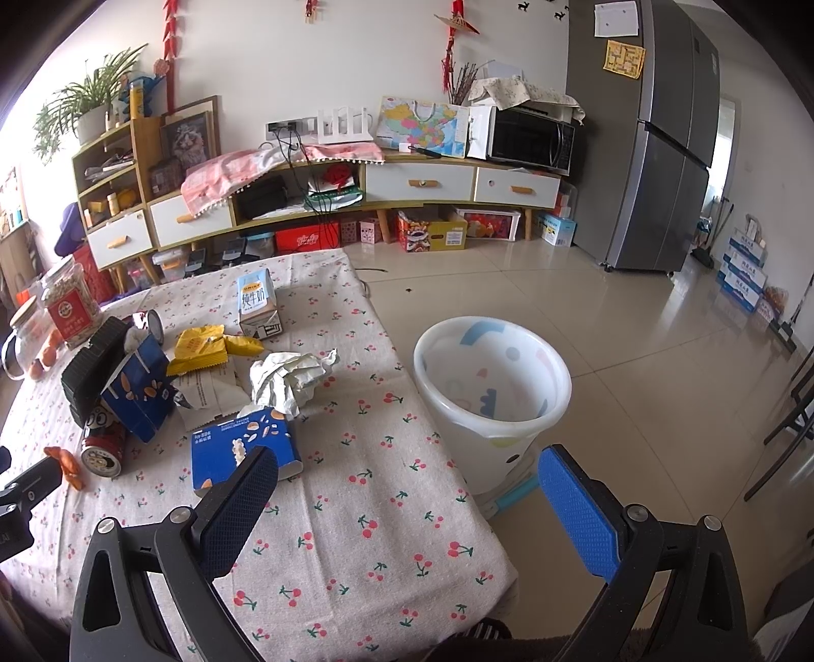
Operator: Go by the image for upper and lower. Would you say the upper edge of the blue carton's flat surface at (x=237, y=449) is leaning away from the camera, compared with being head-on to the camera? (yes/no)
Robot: yes
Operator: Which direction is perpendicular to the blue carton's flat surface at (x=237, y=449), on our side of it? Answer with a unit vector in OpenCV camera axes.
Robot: x=0.00, y=-0.77, z=-0.63
